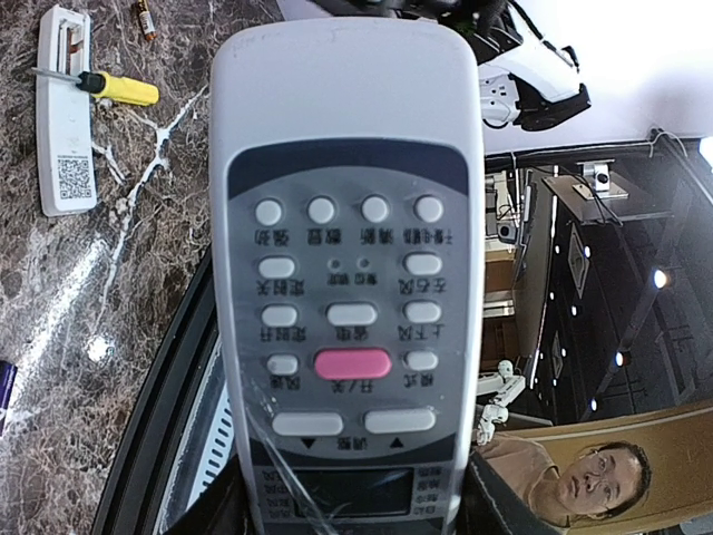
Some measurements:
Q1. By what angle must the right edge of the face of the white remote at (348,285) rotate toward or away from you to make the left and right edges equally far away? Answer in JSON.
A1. {"turn": "toward", "degrees": 1}

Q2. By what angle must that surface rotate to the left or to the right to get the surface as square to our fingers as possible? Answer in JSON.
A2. {"turn": "left", "degrees": 2}

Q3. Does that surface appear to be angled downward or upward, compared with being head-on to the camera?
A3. Down.

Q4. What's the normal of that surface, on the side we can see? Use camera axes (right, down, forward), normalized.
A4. x=0.04, y=0.11, z=-0.99

